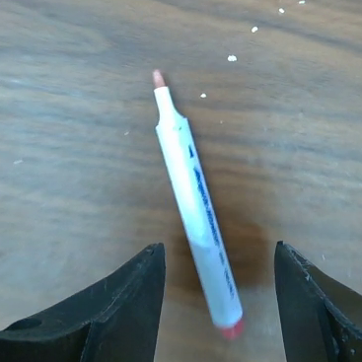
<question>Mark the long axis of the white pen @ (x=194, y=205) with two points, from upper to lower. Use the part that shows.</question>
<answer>(x=155, y=70) and (x=232, y=338)</answer>
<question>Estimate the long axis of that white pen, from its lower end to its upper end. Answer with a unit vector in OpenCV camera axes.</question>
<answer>(-0.27, -0.96, -0.04)</answer>
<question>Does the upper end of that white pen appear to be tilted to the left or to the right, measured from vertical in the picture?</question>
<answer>To the left.</answer>
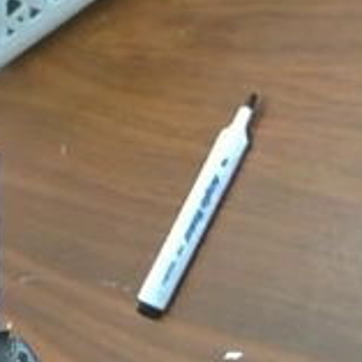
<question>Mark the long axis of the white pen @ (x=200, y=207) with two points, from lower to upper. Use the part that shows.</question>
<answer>(x=146, y=315) and (x=255, y=95)</answer>
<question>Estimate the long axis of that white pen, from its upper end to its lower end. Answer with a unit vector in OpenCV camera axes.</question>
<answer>(-0.43, 0.90, -0.06)</answer>
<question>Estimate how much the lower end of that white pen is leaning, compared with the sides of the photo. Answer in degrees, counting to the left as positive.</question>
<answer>26</answer>
